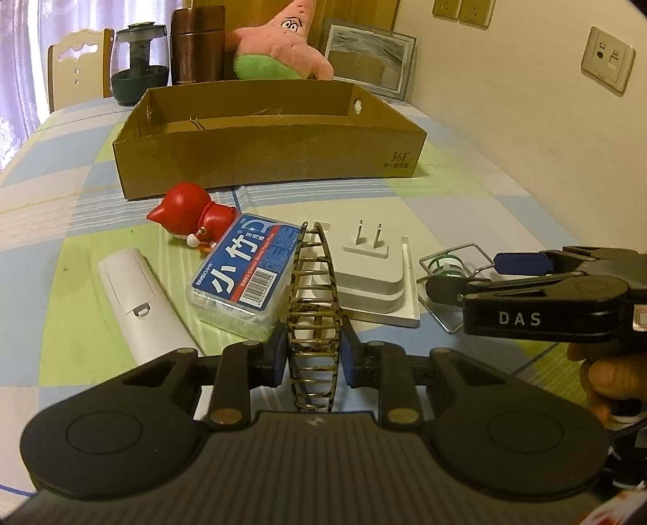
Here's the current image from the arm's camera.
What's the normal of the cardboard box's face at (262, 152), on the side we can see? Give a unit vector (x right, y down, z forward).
[0.33, 0.73, -0.60]
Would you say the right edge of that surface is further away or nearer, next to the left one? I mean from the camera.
Further away
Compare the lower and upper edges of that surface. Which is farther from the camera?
Lower
